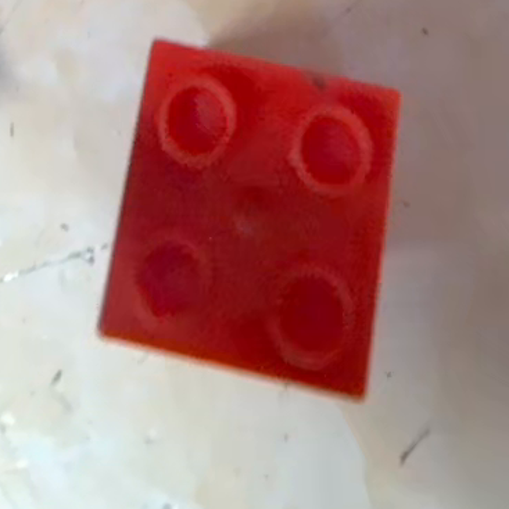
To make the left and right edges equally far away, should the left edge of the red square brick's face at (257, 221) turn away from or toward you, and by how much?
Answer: turn it 2 degrees toward me
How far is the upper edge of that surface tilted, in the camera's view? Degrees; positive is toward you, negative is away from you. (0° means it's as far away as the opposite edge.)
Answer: 7
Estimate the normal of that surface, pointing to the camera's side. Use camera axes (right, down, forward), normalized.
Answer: (-0.03, 0.15, -0.99)
